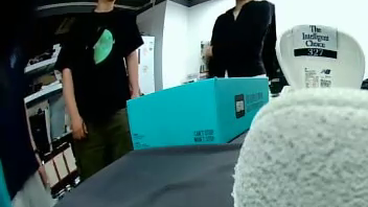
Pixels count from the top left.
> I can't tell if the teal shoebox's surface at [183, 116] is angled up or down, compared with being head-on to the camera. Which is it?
down
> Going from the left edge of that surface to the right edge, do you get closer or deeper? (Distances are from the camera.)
closer
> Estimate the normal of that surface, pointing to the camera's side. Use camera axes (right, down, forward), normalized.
x=-0.62, y=0.12, z=-0.78
